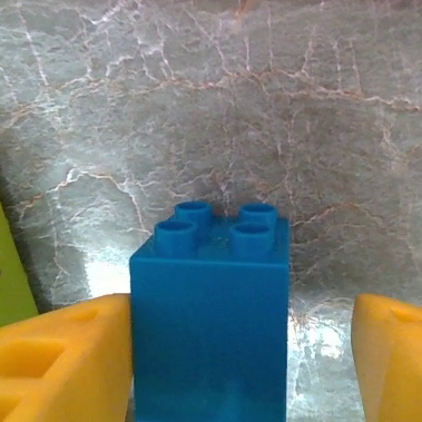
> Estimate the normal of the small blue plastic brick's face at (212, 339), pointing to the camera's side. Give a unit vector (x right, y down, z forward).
[-0.18, 0.23, -0.96]
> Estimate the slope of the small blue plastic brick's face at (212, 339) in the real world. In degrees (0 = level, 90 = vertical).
1 degree
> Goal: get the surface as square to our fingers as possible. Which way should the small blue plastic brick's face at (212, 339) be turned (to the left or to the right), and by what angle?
Turn it to the right by 6 degrees
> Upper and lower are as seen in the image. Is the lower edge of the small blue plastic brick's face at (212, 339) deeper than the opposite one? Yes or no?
Yes
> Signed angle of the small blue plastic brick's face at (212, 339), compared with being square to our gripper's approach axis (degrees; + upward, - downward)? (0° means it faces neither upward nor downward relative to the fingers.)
20
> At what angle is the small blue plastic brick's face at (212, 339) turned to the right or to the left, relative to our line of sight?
To the left by 11 degrees
